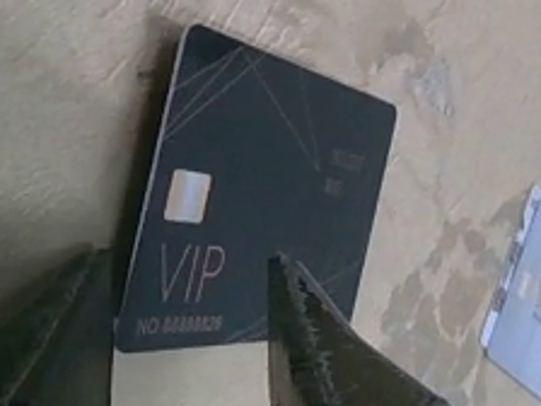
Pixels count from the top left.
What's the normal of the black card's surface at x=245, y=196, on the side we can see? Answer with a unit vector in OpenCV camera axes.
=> x=0.79, y=0.22, z=-0.57
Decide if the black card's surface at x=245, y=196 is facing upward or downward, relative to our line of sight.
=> Down.
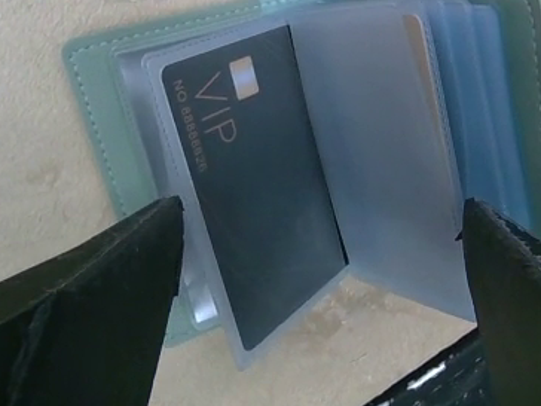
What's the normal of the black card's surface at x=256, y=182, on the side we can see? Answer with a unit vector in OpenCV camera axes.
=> x=0.61, y=0.16, z=-0.78
